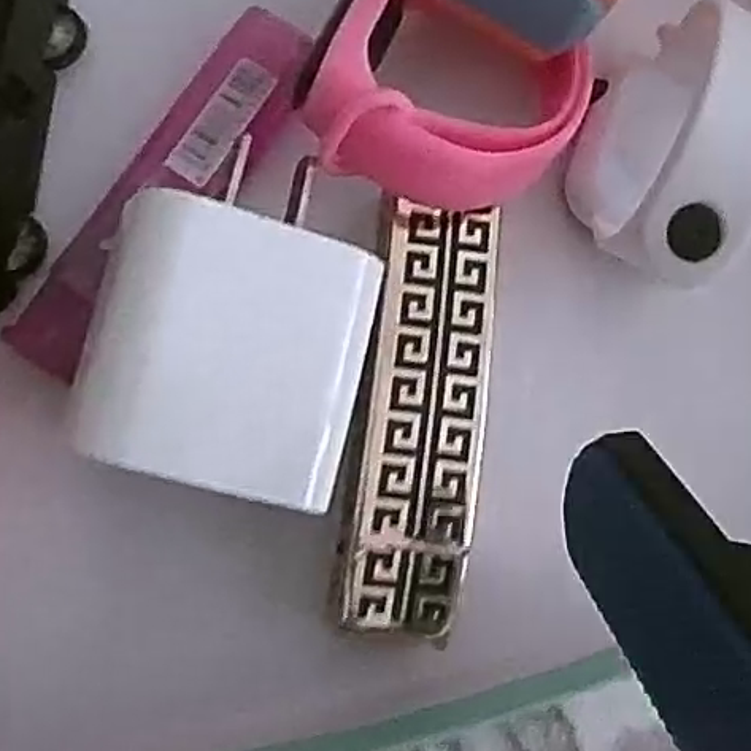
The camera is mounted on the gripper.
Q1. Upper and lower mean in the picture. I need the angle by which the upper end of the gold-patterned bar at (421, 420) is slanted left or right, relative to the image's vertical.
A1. 8 degrees right.

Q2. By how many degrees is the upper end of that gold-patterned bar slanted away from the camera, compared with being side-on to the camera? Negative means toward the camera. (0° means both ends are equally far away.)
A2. 8

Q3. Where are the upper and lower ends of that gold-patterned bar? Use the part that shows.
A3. (449, 201) and (384, 637)

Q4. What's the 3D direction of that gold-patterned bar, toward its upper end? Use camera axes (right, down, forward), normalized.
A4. x=0.14, y=-0.98, z=0.17

